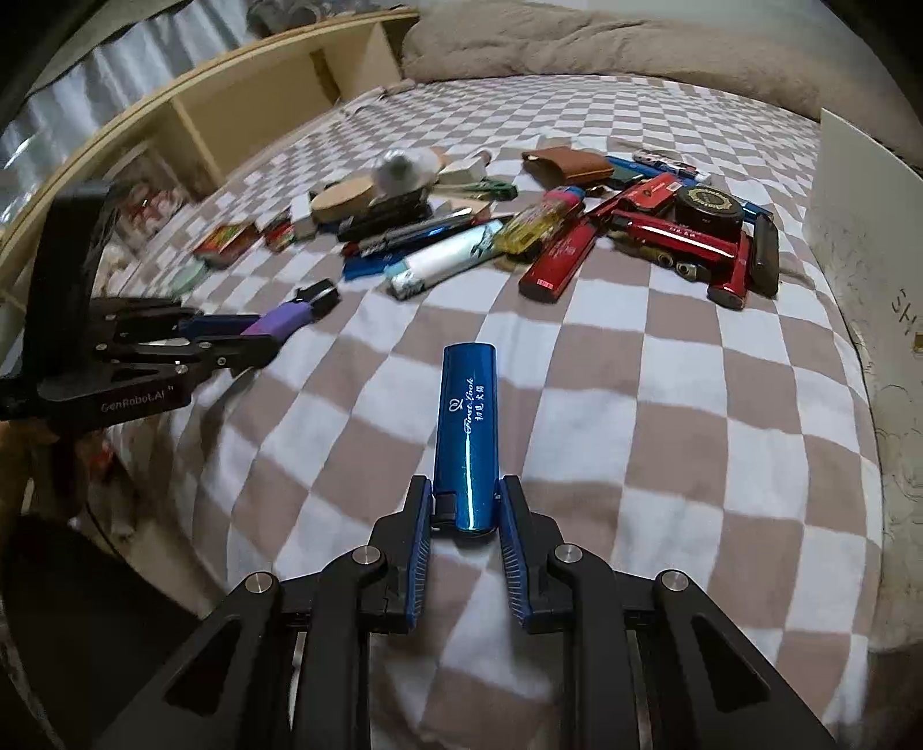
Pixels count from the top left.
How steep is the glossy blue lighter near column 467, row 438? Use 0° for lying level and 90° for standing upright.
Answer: 0 degrees
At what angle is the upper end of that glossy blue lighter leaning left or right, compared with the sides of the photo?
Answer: 3 degrees right
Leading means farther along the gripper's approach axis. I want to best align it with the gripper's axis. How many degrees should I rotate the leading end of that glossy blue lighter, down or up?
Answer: Turn it 42 degrees down
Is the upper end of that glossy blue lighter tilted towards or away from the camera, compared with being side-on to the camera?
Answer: Away
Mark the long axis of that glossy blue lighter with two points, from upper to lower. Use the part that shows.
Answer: column 473, row 342 and column 462, row 534
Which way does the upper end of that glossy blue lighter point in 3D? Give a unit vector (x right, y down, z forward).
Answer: [0.06, -0.80, 0.60]
